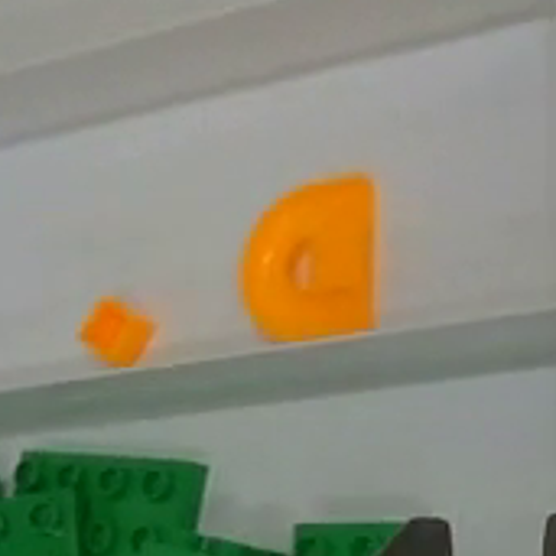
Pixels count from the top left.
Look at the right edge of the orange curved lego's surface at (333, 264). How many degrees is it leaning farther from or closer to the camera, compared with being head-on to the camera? closer by 28 deg
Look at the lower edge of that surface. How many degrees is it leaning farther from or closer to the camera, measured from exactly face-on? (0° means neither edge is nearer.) closer by 20 deg
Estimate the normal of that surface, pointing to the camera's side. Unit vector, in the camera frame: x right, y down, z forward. [-0.48, -0.30, -0.82]
